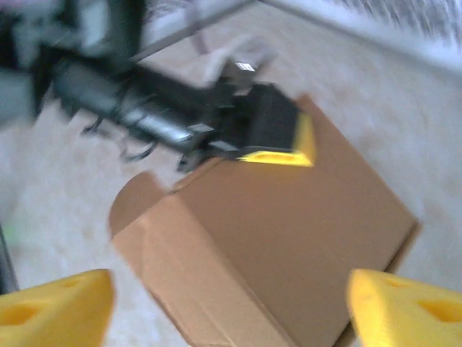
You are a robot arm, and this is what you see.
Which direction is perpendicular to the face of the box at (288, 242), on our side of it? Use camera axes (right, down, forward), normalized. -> [0.34, -0.38, -0.86]
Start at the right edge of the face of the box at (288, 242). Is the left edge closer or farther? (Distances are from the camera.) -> closer
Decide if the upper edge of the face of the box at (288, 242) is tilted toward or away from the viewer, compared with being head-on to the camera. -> away
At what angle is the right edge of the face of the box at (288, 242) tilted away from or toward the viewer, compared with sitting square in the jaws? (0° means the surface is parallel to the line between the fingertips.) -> away by 20 degrees
